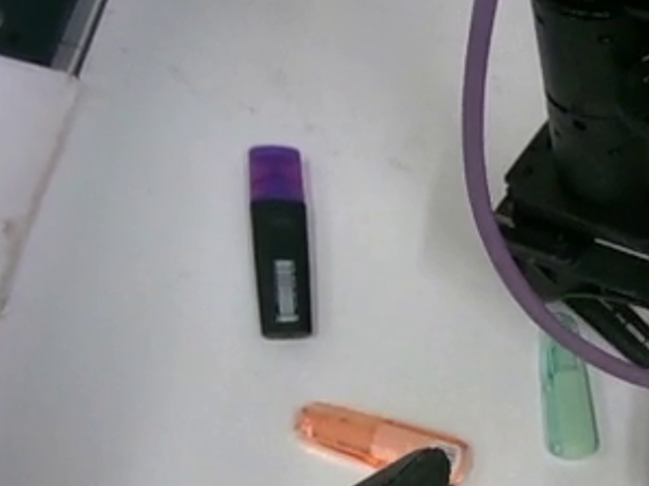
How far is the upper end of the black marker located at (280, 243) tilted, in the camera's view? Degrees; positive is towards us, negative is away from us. -24
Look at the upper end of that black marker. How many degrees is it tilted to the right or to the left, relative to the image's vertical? 3° left
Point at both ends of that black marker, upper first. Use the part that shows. (274, 146) and (286, 338)
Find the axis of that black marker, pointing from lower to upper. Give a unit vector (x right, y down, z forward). [-0.05, -0.91, 0.40]
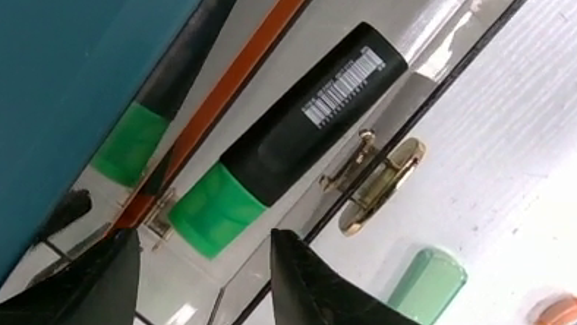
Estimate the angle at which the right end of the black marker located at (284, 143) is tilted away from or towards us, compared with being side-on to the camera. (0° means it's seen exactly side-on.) 6° towards
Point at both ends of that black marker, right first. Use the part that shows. (387, 41) and (186, 240)
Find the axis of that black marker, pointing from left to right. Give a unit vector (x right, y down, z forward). [0.71, -0.70, -0.12]
